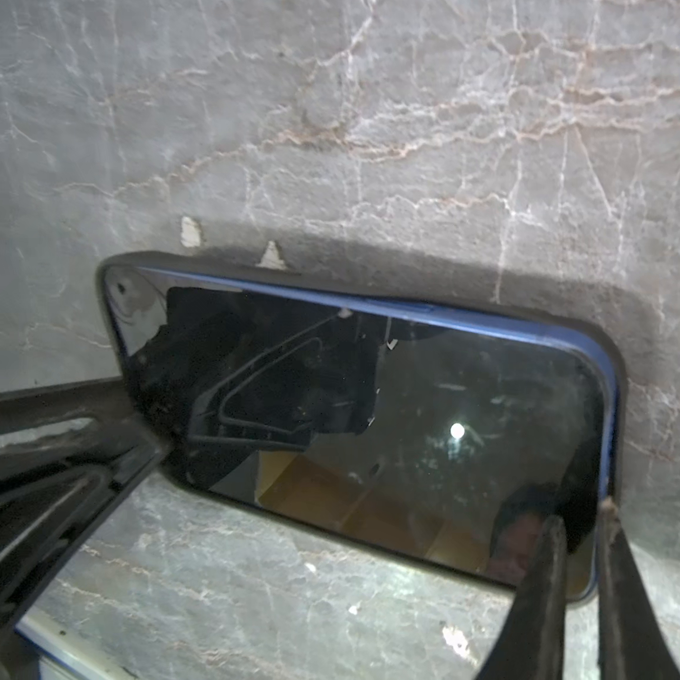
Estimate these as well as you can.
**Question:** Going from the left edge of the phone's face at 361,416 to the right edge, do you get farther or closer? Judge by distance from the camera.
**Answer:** Closer.

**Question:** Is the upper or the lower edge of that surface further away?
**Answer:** The lower edge.

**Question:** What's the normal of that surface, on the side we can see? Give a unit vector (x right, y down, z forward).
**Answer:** x=-0.67, y=0.29, z=-0.68

